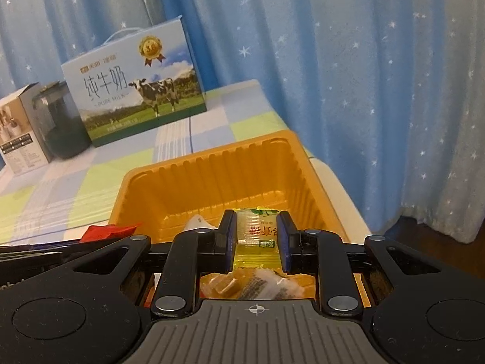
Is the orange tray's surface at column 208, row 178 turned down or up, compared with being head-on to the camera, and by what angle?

down by 20 deg

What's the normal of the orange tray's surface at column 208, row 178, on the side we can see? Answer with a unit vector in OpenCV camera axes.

(0.03, 0.36, -0.93)

